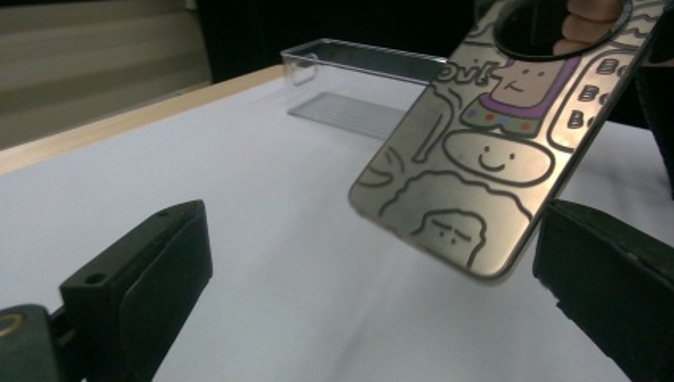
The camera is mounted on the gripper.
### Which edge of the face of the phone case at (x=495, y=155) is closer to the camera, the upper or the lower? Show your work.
Normal (right, down, forward): [-0.42, -0.50, -0.75]
Result: Lower

